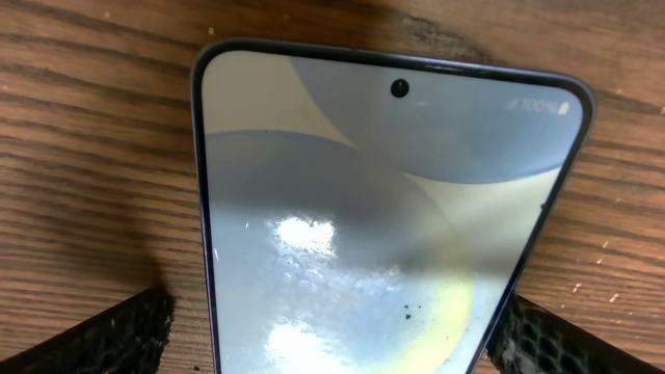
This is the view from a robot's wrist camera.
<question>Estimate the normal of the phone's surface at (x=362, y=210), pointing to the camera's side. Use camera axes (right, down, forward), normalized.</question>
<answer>x=0.00, y=0.43, z=-0.90</answer>
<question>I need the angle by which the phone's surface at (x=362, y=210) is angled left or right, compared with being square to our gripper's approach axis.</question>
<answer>0°.</answer>
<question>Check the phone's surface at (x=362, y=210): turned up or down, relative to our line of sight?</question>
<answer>Down.</answer>
